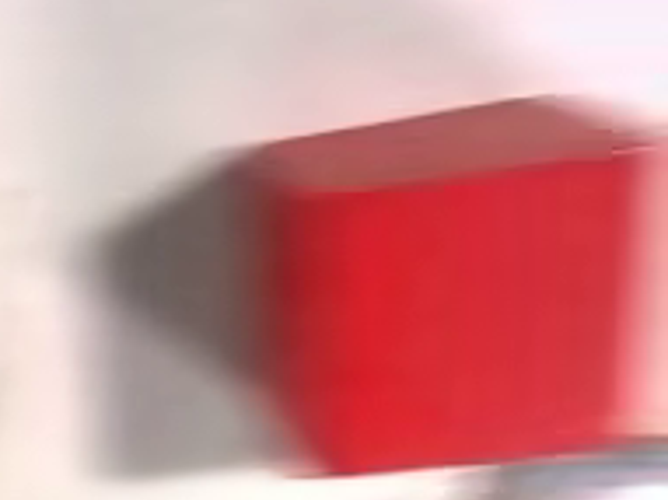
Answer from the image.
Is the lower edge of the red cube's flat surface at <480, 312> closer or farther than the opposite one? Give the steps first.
Normal (right, down, forward): x=0.24, y=0.26, z=-0.94
Result: farther
